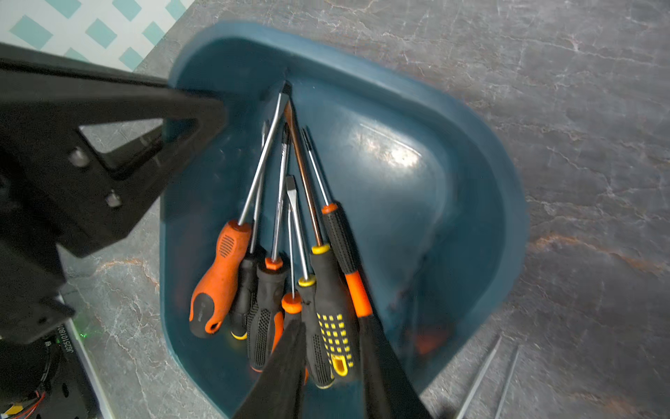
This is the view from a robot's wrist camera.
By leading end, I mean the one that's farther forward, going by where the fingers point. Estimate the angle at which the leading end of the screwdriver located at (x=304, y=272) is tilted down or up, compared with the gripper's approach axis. 63 degrees up
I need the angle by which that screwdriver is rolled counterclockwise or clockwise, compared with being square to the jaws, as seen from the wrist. 11 degrees counterclockwise
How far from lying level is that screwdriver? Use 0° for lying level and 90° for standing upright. 17 degrees
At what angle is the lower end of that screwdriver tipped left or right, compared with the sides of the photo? 9 degrees right
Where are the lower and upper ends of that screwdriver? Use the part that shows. (x=322, y=389) and (x=289, y=175)
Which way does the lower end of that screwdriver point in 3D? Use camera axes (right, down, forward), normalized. x=0.16, y=0.99, z=0.01
